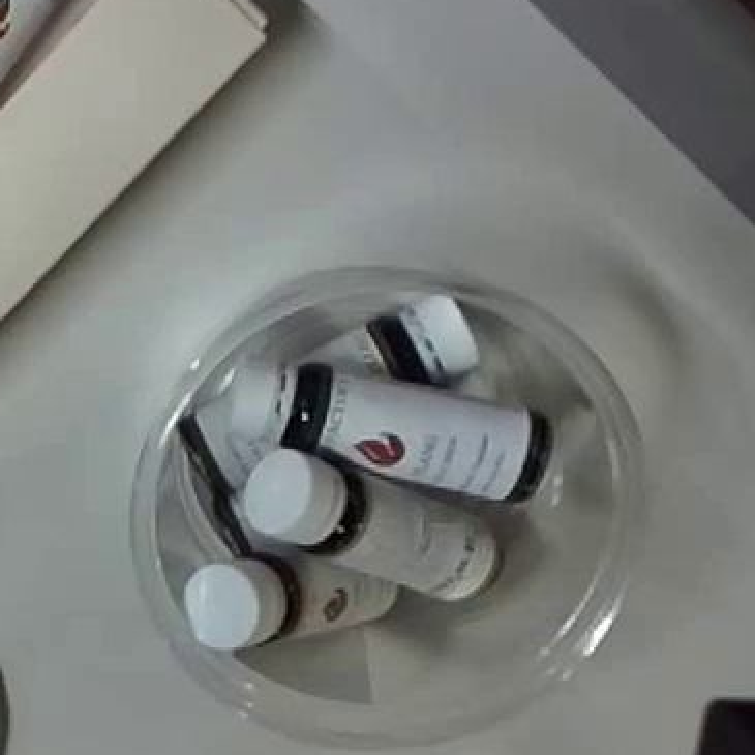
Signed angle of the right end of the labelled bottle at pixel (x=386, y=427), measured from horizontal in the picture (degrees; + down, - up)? 13
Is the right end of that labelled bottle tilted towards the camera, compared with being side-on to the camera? no
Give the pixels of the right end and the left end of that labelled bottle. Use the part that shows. (x=547, y=466) and (x=232, y=390)
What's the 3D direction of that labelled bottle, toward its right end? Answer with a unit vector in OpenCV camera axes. [0.95, 0.25, 0.19]
